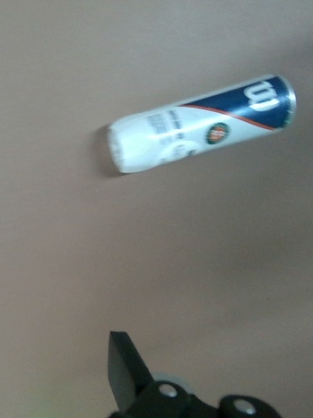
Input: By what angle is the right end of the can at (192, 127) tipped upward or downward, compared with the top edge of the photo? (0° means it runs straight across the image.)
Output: 17 degrees up
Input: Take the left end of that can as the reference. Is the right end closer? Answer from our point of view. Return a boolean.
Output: False
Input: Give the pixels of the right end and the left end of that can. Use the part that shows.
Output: (295, 95) and (111, 152)
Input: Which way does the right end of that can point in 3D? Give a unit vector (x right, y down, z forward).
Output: (0.93, -0.28, 0.24)
